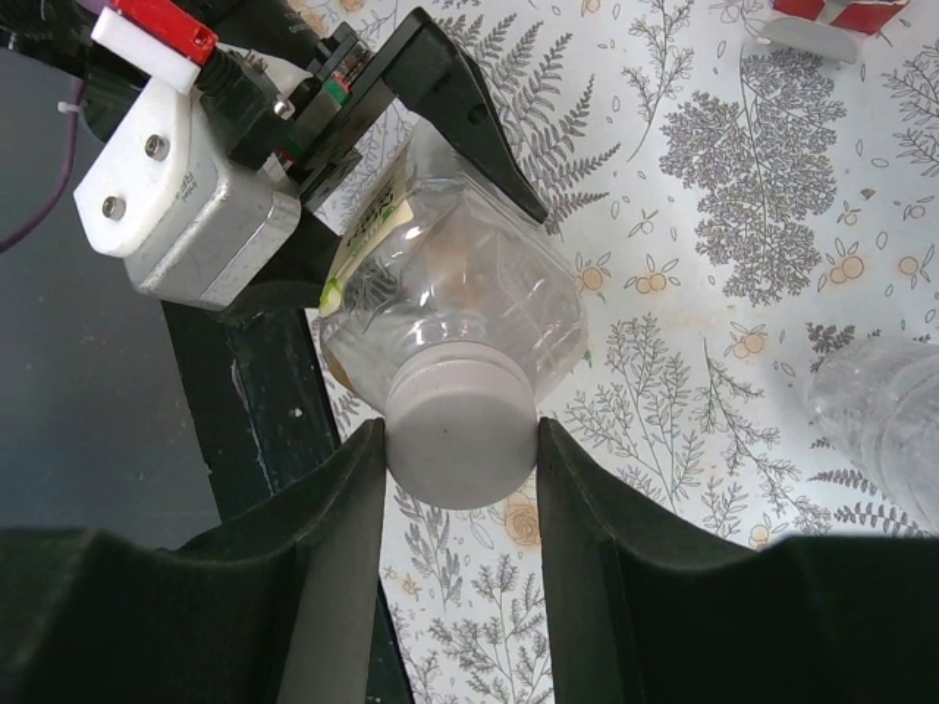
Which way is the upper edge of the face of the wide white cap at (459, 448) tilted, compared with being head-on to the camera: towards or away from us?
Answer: towards
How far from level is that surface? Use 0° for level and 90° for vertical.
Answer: 28 deg
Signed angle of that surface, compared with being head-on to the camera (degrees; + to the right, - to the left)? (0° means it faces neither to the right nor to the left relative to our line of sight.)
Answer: 2
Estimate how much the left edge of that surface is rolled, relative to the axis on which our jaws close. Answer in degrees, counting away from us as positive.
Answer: -3
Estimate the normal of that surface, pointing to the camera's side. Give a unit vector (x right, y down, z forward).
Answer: [0.05, 0.35, -0.94]
